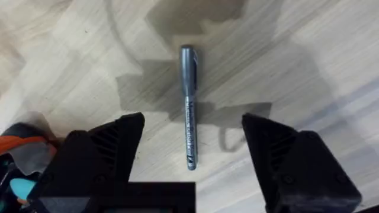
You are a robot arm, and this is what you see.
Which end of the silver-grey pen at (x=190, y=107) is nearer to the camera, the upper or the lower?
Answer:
The upper end.
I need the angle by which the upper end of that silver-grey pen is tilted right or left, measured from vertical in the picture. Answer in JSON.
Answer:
{"direction": "left", "degrees": 2}
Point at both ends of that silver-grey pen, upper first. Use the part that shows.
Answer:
(x=187, y=45) and (x=192, y=170)
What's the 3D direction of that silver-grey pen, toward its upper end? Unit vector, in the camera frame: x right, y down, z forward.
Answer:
x=-0.03, y=-0.87, z=-0.49
